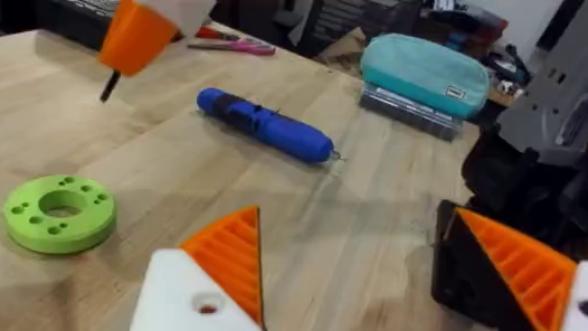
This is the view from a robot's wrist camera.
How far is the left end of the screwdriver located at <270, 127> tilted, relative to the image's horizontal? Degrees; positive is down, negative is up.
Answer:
-24
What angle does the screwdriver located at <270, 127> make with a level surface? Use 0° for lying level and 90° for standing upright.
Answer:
2°
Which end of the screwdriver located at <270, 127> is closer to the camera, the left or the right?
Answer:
the right end
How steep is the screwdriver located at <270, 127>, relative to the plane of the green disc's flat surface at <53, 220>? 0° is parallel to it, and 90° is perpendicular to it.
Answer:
1°
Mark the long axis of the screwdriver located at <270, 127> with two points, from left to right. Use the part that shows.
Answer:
<198, 95> and <341, 159>
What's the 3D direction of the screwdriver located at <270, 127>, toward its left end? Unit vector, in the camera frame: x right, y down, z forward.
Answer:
x=-0.88, y=-0.42, z=0.22
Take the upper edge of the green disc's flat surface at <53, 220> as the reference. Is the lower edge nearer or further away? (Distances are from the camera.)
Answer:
nearer
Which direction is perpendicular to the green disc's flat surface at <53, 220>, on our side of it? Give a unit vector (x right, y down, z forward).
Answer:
x=0.29, y=-0.81, z=-0.50
